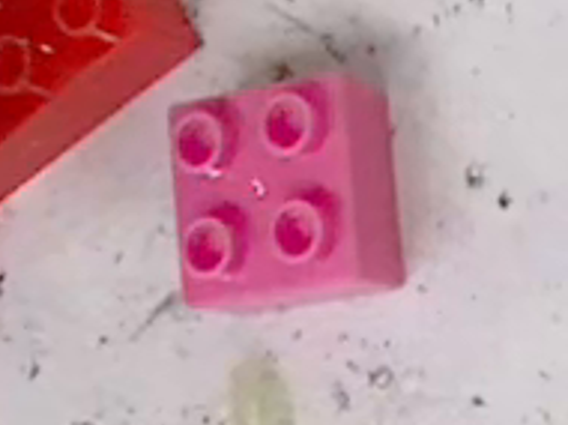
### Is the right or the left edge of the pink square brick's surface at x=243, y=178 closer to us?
The right edge

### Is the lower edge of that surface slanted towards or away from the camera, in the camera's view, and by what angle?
Towards the camera by 10 degrees

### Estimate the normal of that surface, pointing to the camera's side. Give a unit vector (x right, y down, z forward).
[-0.42, -0.15, -0.90]

